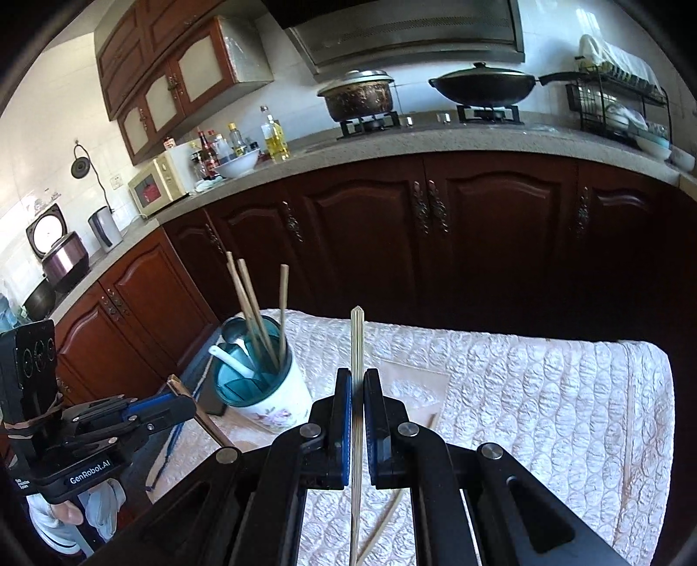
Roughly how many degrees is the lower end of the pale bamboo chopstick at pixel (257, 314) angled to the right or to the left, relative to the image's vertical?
To the right by 18°.
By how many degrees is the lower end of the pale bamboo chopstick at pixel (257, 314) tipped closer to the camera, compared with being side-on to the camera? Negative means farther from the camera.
-5
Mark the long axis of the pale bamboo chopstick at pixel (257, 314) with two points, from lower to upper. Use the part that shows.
(277, 369) and (240, 258)
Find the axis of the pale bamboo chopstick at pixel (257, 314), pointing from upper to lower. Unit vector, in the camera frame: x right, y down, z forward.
(0.28, 0.96, 0.07)
